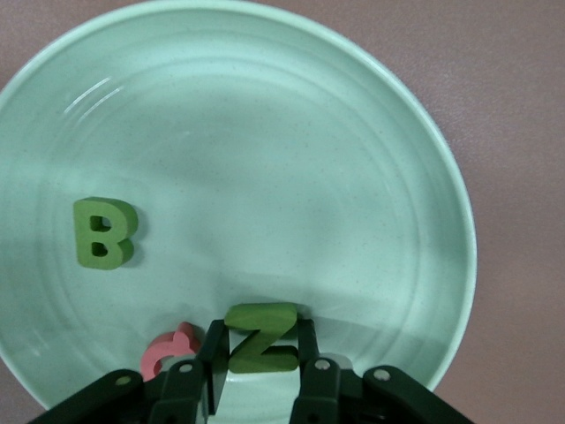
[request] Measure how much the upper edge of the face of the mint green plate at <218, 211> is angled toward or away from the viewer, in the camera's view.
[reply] toward by 15°
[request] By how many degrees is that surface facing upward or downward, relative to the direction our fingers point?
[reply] down by 9°
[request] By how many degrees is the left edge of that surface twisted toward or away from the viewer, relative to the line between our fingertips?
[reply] away by 3°
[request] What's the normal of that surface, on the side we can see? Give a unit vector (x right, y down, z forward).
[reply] [-0.05, 0.26, -0.96]
